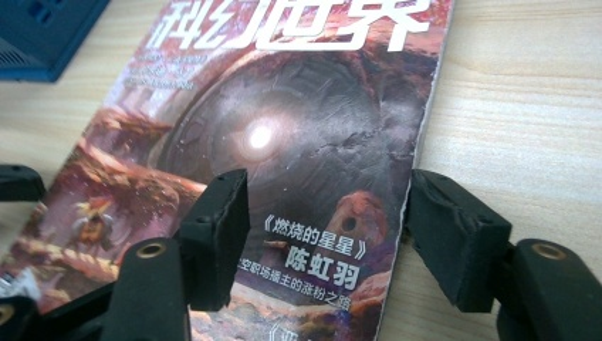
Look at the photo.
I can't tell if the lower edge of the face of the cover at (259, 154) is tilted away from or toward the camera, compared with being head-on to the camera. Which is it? Toward the camera.
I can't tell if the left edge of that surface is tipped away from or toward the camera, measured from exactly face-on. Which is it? Away from the camera.
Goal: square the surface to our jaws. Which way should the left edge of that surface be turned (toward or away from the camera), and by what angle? Turn it 19 degrees toward the camera.
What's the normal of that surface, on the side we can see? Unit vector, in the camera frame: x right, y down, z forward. [-0.32, -0.41, -0.85]
